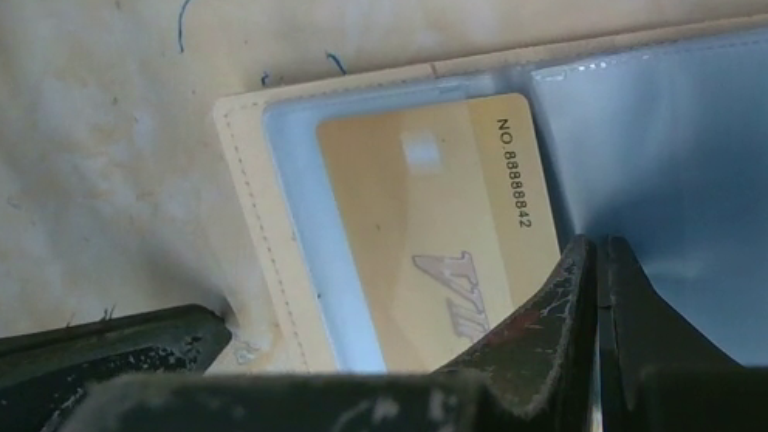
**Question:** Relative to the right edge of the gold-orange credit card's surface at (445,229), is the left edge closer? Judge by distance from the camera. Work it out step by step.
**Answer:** Normal (right, down, forward): (-0.59, 0.35, -0.72)
Result: no

